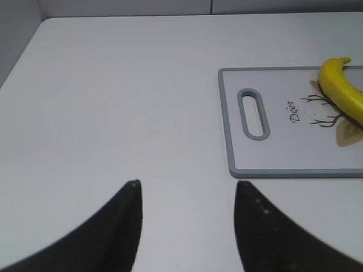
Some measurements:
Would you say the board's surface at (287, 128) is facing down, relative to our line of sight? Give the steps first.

Normal (right, down, forward): [-0.02, -0.61, -0.79]
Result: no

